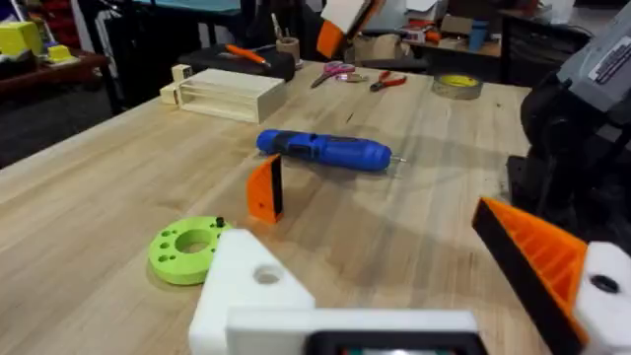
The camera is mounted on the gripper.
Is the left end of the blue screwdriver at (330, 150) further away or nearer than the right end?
further away
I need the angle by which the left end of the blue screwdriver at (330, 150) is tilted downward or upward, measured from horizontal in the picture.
9° upward
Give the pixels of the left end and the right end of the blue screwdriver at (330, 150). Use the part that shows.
(257, 138) and (404, 162)
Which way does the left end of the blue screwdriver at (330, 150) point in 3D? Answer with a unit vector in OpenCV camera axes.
(-0.94, -0.17, 0.30)
